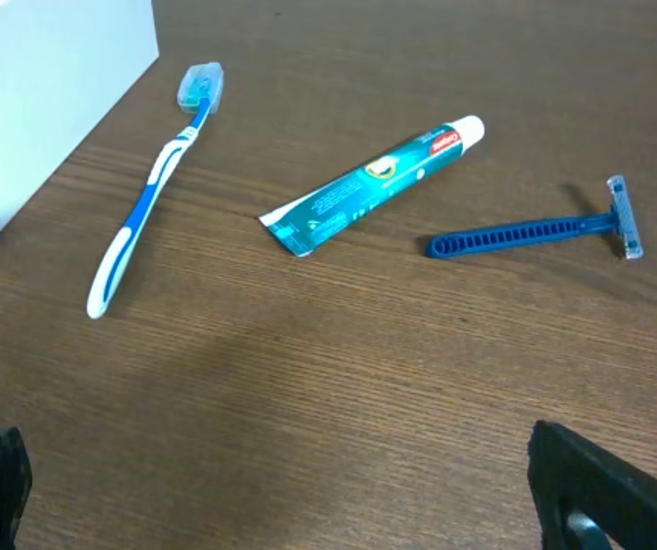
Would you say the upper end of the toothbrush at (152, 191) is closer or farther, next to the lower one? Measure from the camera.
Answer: Farther
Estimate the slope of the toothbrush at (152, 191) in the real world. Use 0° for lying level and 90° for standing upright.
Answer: 2 degrees
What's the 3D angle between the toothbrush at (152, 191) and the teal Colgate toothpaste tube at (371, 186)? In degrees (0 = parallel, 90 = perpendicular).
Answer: 45 degrees
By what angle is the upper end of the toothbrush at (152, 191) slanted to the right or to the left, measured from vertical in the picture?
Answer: 28 degrees right
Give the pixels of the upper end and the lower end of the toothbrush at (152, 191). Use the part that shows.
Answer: (219, 64) and (86, 316)
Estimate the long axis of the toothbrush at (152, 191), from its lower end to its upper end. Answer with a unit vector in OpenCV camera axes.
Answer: x=0.14, y=-0.78, z=0.61
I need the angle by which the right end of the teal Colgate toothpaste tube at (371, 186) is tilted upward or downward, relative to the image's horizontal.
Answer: 30 degrees up
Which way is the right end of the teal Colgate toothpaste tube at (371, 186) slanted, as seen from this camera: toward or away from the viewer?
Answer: Away
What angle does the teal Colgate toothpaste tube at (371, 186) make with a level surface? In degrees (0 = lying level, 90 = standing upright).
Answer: 6 degrees
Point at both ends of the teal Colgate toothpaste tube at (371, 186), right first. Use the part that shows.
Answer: (482, 122) and (272, 243)
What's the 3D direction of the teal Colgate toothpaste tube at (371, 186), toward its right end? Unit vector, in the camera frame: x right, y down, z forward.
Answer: x=0.80, y=-0.50, z=0.35
